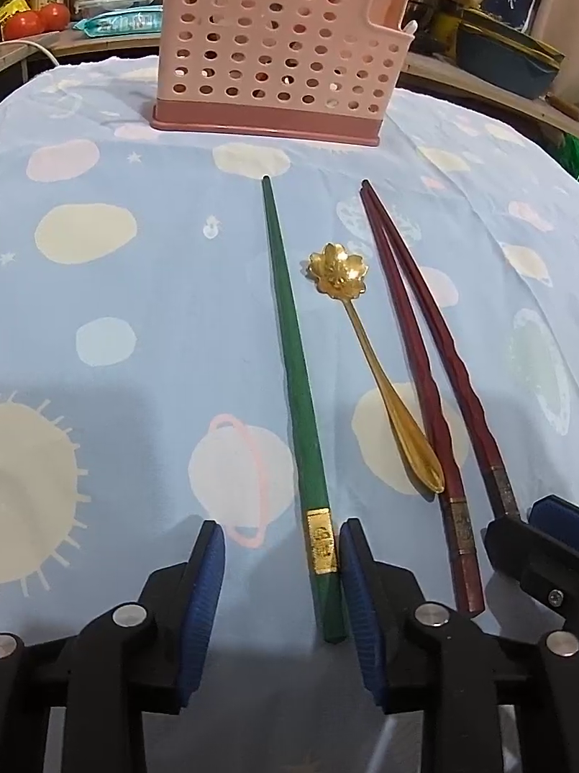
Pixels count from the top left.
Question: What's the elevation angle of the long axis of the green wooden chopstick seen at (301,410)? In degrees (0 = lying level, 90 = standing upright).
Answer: 1°.

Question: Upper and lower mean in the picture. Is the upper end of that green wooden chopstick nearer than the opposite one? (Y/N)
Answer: N

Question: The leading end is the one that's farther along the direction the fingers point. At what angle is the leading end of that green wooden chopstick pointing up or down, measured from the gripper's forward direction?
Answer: Up by 43°.

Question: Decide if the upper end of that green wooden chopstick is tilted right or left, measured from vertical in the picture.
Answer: Left.

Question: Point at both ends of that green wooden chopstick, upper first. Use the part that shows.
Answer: (264,177) and (333,643)

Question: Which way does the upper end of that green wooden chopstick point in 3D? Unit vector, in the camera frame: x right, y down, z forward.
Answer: x=-0.11, y=-0.81, z=0.58

